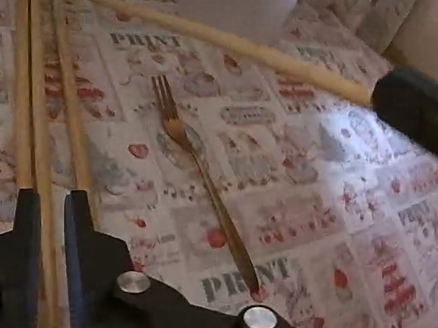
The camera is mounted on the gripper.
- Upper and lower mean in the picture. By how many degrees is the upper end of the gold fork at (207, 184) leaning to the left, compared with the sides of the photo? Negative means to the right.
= 27
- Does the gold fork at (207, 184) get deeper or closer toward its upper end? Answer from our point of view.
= deeper
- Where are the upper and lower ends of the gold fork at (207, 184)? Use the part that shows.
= (150, 79) and (258, 291)
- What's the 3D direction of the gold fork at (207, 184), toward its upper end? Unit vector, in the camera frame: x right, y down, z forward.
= (-0.47, -0.82, 0.34)
